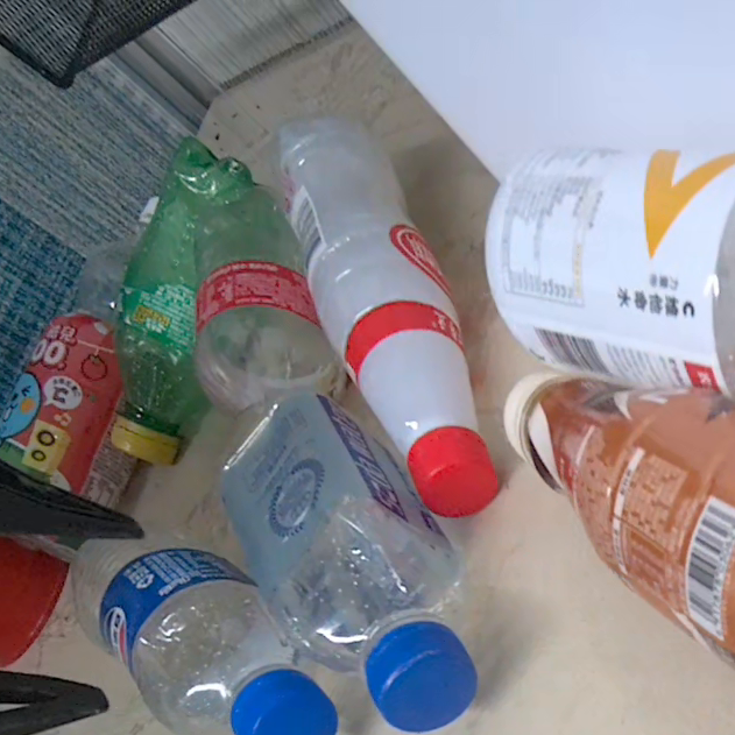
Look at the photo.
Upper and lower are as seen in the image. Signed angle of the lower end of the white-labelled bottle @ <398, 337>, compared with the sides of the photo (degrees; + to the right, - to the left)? 22
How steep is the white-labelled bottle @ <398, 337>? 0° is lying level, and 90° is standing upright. 14 degrees
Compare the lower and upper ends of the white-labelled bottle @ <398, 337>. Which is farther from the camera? The upper end
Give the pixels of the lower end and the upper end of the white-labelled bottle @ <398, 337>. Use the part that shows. <469, 514> and <310, 119>
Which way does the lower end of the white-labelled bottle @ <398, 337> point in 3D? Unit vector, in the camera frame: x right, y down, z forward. x=0.23, y=0.69, z=-0.69
